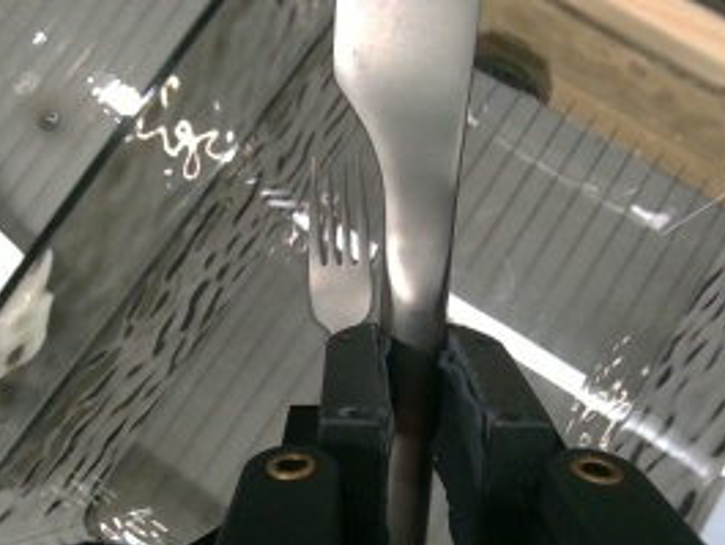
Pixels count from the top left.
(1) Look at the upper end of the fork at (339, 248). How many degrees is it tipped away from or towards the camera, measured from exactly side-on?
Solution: 7° away
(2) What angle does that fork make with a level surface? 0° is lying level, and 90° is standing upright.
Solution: 10°
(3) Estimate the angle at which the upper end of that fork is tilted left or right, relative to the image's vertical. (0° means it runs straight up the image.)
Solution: 2° left
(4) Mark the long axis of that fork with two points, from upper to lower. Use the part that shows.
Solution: (336, 160) and (342, 332)
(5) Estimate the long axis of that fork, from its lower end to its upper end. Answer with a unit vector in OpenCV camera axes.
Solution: x=-0.04, y=-1.00, z=0.08
